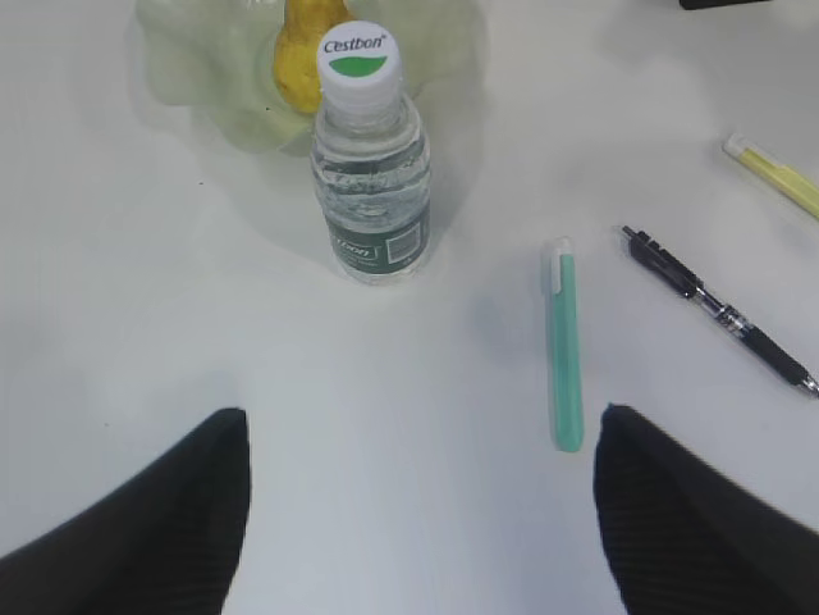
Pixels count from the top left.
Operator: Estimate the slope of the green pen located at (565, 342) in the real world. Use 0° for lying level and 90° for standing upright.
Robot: 2 degrees
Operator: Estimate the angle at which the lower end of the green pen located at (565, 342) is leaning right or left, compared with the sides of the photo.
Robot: 3 degrees right
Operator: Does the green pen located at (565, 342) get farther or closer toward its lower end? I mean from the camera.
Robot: Closer
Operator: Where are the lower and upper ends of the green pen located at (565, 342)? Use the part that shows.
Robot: (570, 451) and (560, 237)
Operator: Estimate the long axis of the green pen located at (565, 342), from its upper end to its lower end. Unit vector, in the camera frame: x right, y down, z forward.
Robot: x=-0.04, y=0.95, z=-0.31
